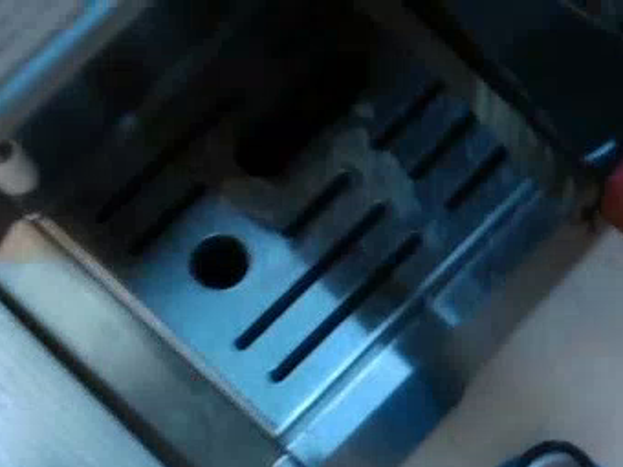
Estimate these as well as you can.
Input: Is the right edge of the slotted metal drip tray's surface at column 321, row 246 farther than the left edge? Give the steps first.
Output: Normal (right, down, forward): x=-0.17, y=-0.43, z=-0.89
Result: No.
